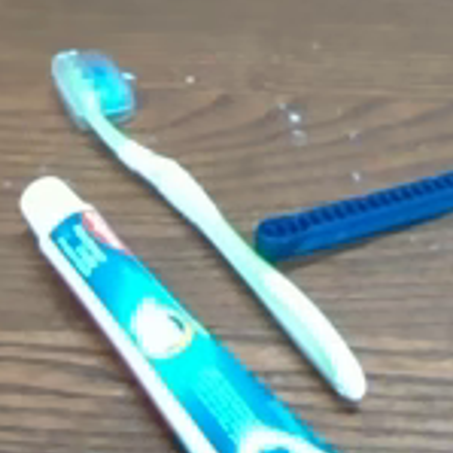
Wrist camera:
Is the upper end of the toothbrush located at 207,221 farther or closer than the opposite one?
farther

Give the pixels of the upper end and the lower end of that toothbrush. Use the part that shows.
53,59 and 369,390

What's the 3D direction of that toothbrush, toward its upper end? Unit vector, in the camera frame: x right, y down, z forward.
(-0.56, -0.57, 0.60)

